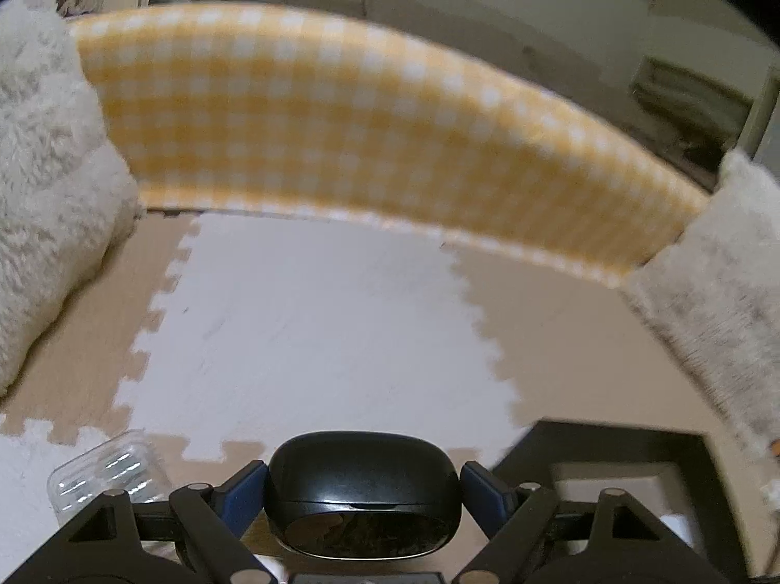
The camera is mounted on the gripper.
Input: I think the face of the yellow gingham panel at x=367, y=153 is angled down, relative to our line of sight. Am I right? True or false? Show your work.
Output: Normal (right, down, forward): x=0.05, y=0.78, z=-0.62
Result: true
